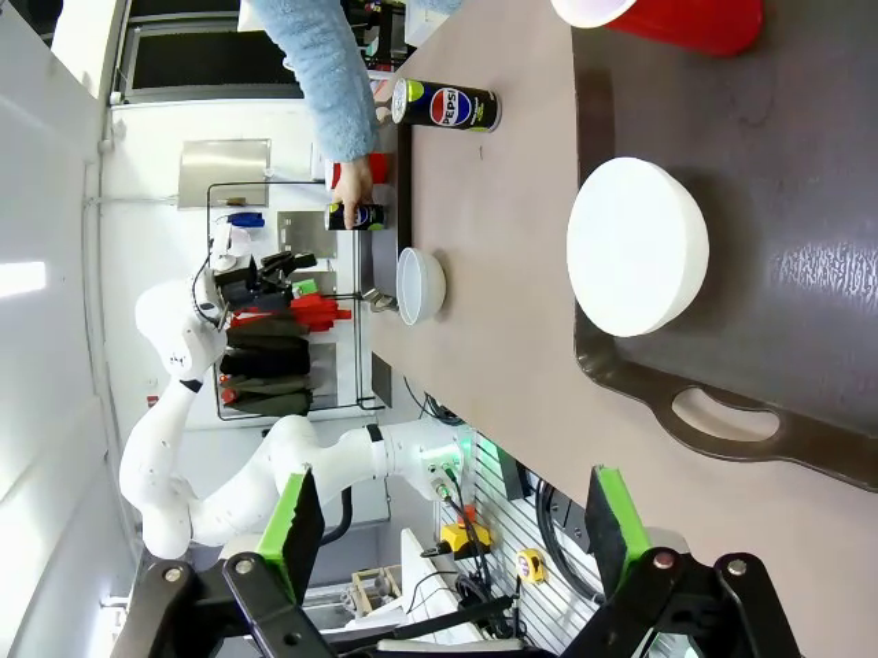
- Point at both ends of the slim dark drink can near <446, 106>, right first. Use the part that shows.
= <499, 115> and <392, 98>
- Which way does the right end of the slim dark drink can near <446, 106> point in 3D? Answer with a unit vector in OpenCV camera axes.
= (0.92, -0.03, 0.39)
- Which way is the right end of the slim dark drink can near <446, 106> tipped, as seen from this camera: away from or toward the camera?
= Away
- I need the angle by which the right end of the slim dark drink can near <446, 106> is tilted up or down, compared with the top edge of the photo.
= 9 degrees down
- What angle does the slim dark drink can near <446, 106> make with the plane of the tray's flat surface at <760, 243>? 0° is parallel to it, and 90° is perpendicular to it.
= 88 degrees
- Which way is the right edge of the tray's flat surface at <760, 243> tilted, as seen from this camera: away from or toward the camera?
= Toward
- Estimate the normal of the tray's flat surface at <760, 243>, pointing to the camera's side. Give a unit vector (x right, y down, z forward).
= (-0.93, 0.06, -0.36)
